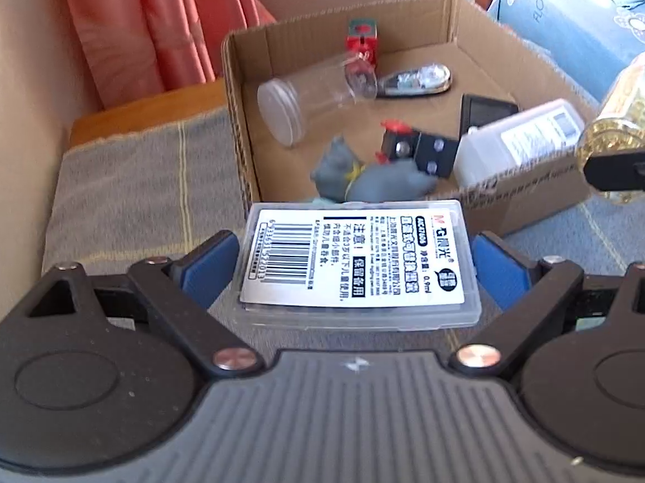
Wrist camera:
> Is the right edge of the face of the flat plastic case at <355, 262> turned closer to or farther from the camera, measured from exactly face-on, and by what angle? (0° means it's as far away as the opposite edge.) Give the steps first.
Normal (right, down, forward): (-0.13, -0.51, -0.85)
Result: 4 deg closer to the camera
